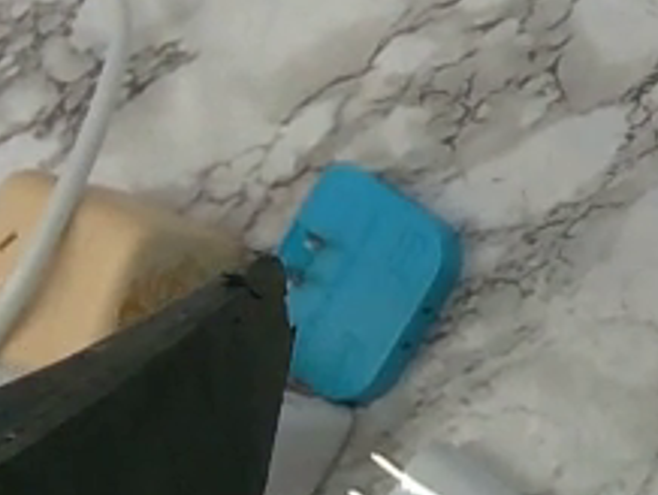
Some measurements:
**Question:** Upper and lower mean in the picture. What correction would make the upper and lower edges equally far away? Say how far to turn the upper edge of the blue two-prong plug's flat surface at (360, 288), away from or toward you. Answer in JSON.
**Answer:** {"turn": "toward", "degrees": 5}

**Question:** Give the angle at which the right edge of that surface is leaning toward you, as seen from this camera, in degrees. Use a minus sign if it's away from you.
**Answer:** 27

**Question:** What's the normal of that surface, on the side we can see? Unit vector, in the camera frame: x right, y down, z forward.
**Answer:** x=-0.48, y=-0.11, z=-0.87

